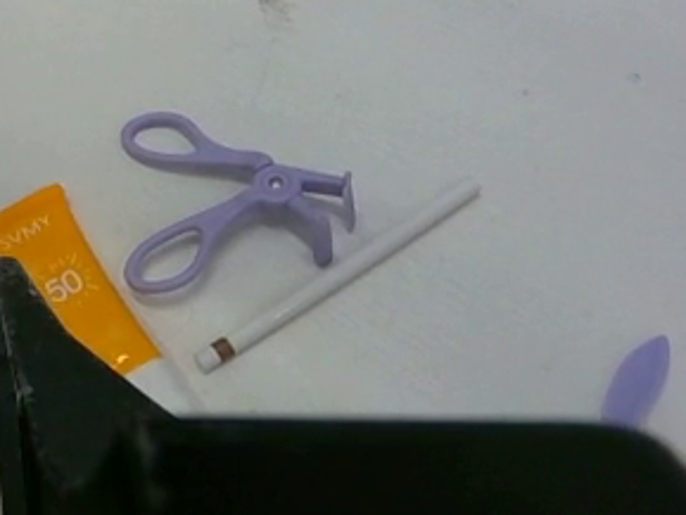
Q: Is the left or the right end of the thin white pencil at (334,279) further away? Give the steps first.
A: Ends: right (476,184); left (200,368)
Axis, left to right (right, down, forward): x=0.77, y=-0.55, z=0.32
Result: Right
